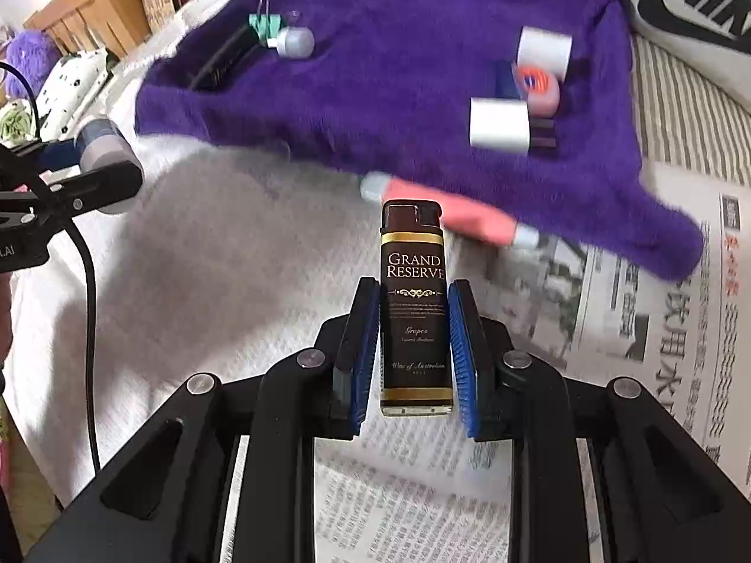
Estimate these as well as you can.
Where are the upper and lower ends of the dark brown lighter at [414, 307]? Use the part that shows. [407, 199] and [421, 415]
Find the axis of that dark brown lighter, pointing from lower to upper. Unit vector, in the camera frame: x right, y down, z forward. (-0.02, -0.97, 0.26)
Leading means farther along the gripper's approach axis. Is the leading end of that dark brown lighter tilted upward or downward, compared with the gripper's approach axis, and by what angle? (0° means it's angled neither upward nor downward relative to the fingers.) upward by 47 degrees
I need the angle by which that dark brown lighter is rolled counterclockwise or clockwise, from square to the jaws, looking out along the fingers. counterclockwise by 5 degrees
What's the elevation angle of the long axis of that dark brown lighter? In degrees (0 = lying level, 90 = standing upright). 5 degrees
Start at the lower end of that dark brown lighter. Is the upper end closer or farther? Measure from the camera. farther
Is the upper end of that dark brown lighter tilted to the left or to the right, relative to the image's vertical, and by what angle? to the left by 4 degrees
